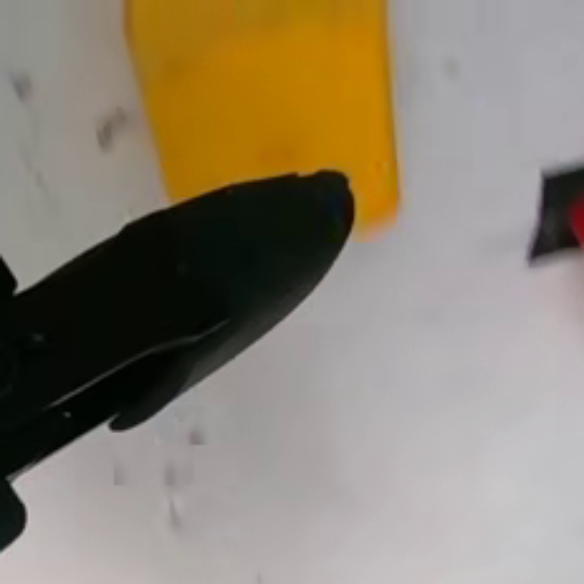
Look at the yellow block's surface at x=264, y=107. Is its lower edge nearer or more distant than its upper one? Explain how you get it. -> Normal (right, down, forward): [0.18, 0.55, -0.81]
Result: More distant.
